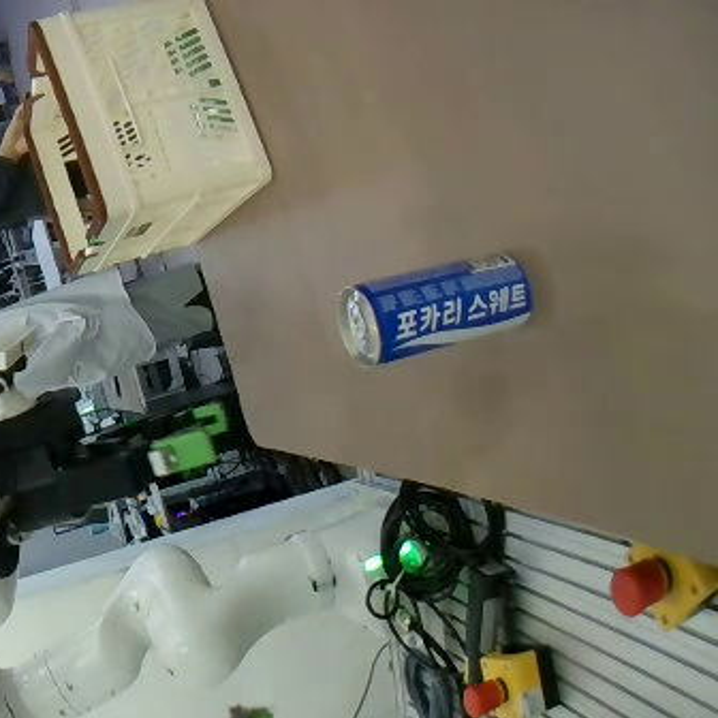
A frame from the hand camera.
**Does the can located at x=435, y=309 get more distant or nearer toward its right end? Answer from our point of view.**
More distant.

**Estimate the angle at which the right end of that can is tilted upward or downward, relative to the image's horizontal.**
15° upward.

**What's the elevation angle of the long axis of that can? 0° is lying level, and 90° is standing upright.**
89°.

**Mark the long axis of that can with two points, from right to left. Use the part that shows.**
x=529, y=284 and x=341, y=334

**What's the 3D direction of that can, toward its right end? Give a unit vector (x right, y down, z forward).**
[0.87, -0.26, 0.42]

